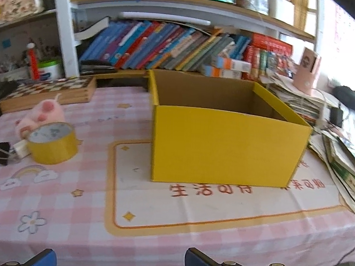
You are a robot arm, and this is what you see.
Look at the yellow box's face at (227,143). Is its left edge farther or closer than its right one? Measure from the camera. closer
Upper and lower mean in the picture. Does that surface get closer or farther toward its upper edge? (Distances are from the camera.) closer
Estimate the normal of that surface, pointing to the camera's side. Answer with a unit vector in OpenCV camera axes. x=0.12, y=0.49, z=-0.86
